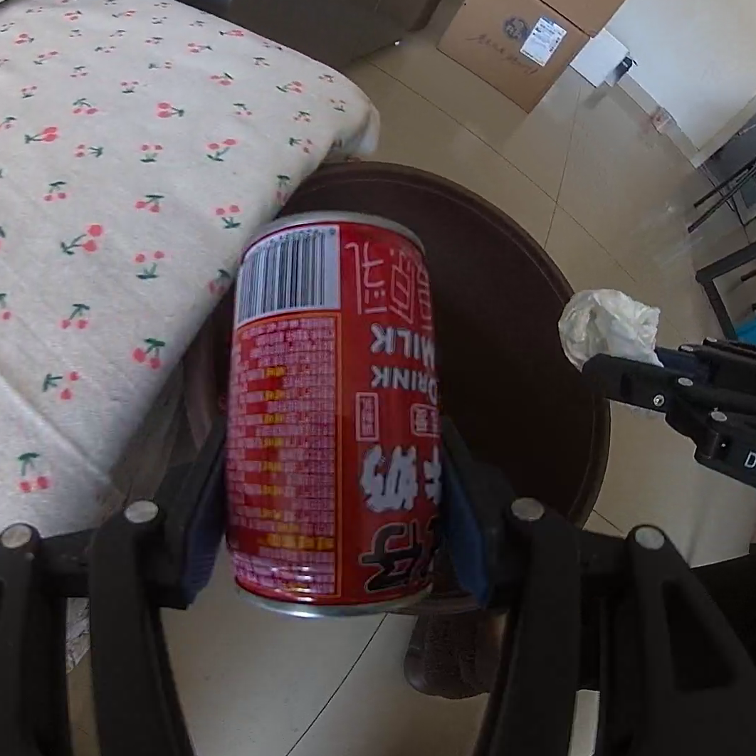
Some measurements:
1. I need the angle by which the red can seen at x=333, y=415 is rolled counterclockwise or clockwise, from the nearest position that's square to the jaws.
2 degrees counterclockwise.
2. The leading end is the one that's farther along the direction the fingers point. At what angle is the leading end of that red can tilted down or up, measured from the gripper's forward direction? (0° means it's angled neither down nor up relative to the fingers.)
56 degrees up.
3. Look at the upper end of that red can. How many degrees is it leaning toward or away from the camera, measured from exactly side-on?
8 degrees away.
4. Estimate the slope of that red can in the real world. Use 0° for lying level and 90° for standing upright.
9 degrees.
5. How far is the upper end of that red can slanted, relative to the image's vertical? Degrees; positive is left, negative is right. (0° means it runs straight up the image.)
2
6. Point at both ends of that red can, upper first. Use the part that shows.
x=326, y=212 and x=339, y=615
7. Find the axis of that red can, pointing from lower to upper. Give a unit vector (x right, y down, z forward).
(-0.06, -0.98, 0.19)
